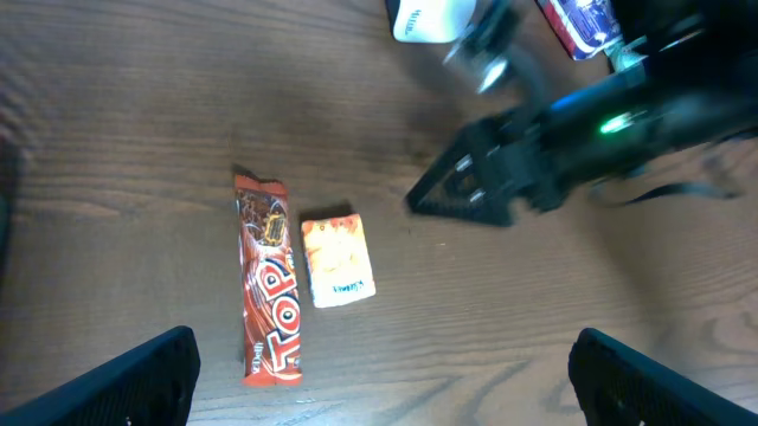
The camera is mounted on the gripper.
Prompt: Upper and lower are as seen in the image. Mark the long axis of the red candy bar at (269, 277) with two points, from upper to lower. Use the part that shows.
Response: (264, 174) and (275, 388)

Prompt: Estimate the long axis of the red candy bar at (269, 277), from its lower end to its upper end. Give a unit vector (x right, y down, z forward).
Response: (-0.11, -0.97, 0.22)

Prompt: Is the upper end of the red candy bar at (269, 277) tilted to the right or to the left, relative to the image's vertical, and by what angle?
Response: left by 3 degrees

